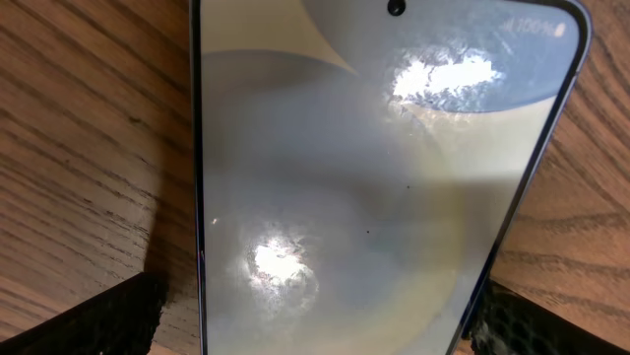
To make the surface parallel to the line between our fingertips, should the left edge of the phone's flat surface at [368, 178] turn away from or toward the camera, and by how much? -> turn it away from the camera by 1°
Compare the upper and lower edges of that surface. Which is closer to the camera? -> upper
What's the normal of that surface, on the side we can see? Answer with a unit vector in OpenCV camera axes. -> (0.00, 0.38, -0.93)
